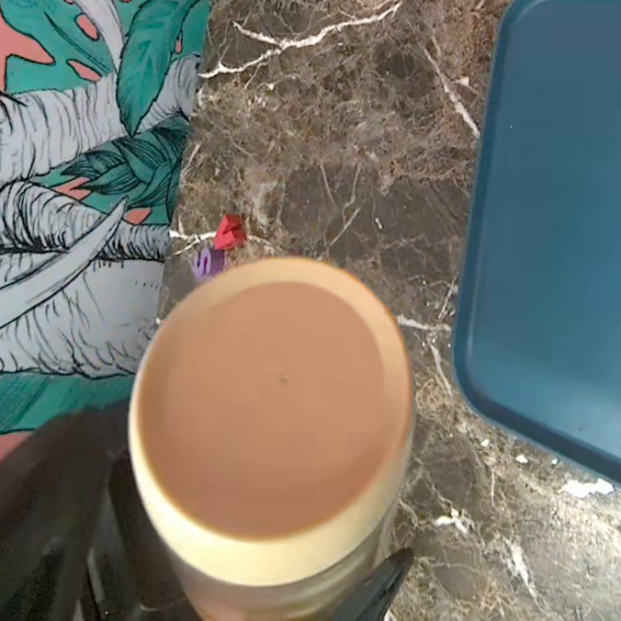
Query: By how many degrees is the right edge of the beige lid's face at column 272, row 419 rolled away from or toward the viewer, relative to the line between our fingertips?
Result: Away from the viewer by 6°.
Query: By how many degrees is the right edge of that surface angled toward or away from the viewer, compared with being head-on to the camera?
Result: Toward the viewer by 3°.
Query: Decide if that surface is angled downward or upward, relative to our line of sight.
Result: Upward.
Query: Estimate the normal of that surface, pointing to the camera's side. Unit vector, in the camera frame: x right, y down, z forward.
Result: [0.00, -0.51, -0.86]
